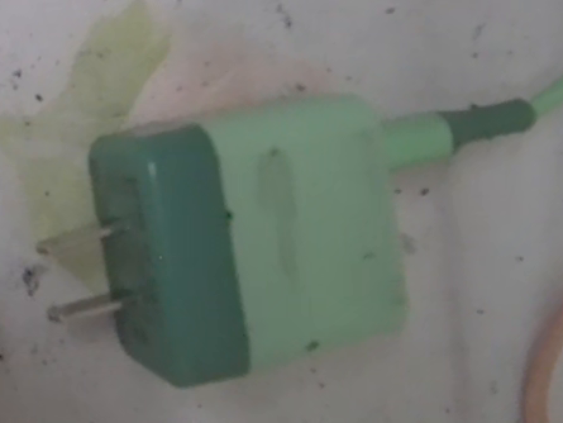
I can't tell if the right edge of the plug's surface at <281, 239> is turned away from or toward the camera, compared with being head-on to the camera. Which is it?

Away.

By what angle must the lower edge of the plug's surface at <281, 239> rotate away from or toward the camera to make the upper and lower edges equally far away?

Turn it toward the camera by 8 degrees.

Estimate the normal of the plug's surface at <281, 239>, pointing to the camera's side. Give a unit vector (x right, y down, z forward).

(0.55, 0.09, -0.83)

